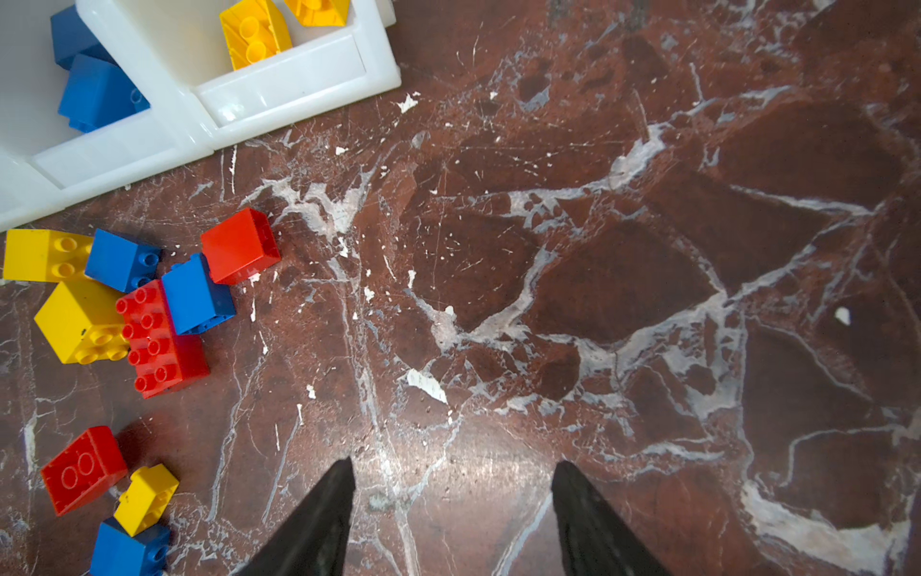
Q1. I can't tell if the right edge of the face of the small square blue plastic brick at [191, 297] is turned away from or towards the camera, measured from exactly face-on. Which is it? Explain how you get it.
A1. Normal (right, down, forward): (-0.17, -0.06, -0.98)
Result: towards

